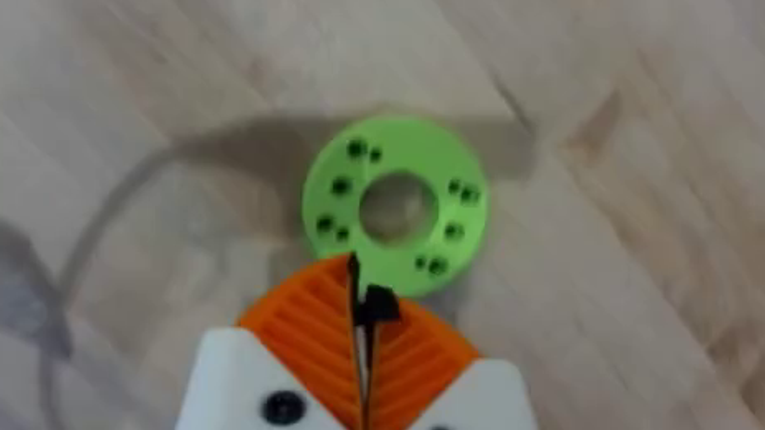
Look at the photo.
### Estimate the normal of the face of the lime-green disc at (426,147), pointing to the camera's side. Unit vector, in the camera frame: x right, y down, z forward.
x=0.16, y=0.12, z=-0.98

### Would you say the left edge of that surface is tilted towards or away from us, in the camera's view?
Towards

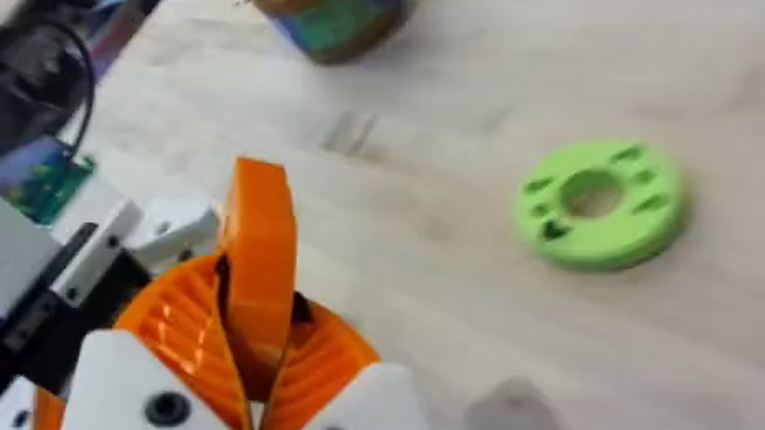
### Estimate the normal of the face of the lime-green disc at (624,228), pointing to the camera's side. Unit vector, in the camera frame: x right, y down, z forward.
x=-0.44, y=-0.53, z=-0.72

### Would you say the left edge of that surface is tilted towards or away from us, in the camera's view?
Away

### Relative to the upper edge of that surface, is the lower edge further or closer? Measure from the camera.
Closer

